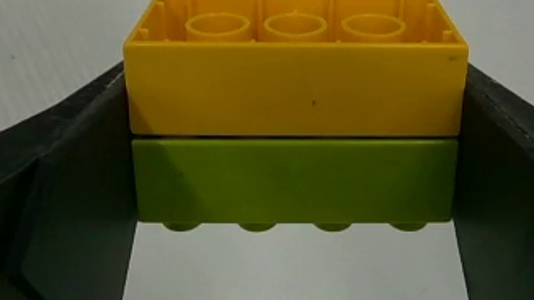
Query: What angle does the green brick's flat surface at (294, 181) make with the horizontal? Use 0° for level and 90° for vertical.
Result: 46°.
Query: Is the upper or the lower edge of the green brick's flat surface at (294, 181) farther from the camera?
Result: The lower edge.
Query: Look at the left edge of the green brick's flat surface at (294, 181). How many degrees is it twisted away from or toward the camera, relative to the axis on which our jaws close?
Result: 2° toward the camera.
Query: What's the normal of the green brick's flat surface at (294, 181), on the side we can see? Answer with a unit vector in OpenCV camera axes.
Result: x=-0.02, y=0.60, z=-0.80
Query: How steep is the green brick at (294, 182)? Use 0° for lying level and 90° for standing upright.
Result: 11°.
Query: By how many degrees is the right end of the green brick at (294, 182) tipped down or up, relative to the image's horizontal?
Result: 0°.
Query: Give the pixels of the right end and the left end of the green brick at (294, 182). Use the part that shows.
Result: (459, 181) and (130, 182)
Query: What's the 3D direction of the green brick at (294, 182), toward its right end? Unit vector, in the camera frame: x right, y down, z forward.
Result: x=1.00, y=0.00, z=-0.01
